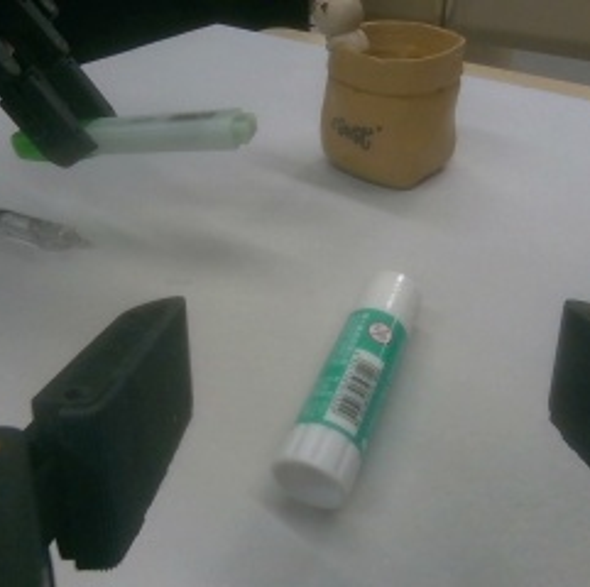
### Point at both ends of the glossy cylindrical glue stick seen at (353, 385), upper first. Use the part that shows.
(399, 273) and (303, 503)

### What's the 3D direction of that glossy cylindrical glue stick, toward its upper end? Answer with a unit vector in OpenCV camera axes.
x=0.39, y=-0.64, z=0.66

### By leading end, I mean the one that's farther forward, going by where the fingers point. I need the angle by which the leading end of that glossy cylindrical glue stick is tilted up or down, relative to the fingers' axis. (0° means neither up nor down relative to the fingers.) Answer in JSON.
{"direction": "up", "degrees": 25}

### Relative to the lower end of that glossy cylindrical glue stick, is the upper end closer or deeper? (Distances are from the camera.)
Deeper.

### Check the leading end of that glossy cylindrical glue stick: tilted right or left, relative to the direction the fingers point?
Right.

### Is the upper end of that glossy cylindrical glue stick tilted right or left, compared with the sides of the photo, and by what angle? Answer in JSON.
{"direction": "right", "degrees": 23}

